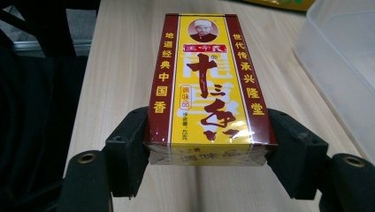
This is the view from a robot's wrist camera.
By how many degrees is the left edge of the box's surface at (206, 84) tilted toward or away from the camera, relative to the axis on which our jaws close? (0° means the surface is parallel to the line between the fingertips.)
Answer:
0°
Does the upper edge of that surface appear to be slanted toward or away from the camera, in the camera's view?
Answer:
away
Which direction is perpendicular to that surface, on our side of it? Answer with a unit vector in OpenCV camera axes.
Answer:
[0.01, -0.64, -0.77]
